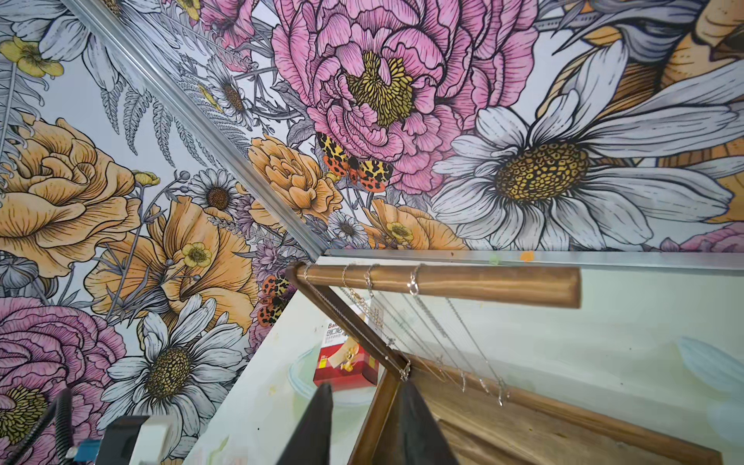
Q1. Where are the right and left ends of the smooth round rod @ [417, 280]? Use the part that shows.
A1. [582, 289] and [285, 274]

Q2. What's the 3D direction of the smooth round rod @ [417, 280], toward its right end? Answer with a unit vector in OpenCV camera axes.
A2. x=0.74, y=-0.08, z=-0.67

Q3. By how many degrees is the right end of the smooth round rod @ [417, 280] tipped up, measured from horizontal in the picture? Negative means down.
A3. -3

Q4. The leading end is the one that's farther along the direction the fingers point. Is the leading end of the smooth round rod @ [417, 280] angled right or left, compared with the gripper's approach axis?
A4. Left.

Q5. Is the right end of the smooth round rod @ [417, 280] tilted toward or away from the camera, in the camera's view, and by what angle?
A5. Toward the camera by 43°.

